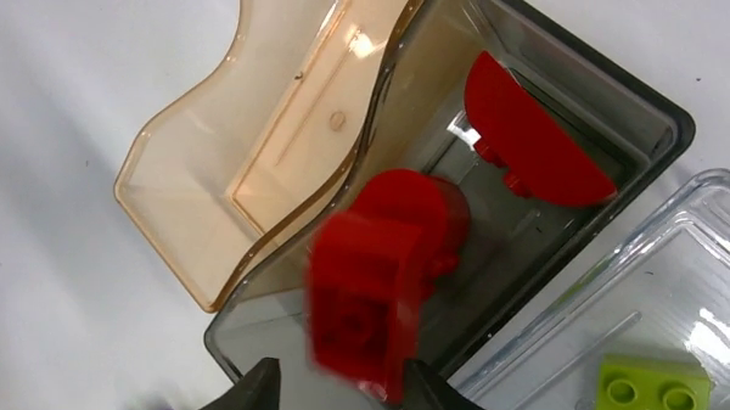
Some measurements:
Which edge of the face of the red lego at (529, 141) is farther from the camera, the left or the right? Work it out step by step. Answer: Normal (right, down, forward): [-0.47, -0.04, -0.88]
Result: Left.
